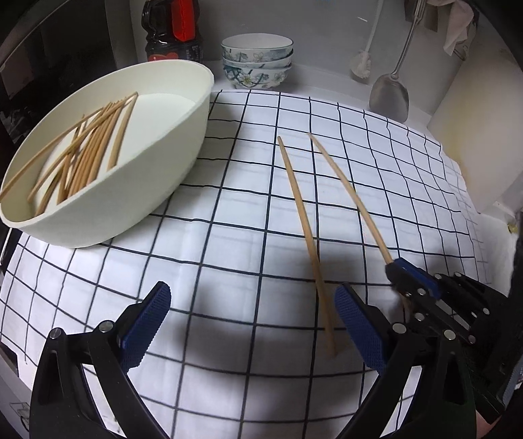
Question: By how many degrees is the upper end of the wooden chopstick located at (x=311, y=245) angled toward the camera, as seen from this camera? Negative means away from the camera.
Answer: -27

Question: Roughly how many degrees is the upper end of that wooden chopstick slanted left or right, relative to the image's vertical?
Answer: 14 deg left

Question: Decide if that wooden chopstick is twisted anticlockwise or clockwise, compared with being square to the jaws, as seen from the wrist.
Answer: anticlockwise

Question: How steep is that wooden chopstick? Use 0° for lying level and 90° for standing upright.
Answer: 0 deg

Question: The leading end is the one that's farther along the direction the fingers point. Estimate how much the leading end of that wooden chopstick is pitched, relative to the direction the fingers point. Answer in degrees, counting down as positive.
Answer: -46

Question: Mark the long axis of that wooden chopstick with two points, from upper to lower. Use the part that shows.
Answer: (x=278, y=136) and (x=333, y=356)

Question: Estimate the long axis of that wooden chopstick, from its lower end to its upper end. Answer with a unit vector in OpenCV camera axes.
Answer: (-0.15, -0.86, 0.49)

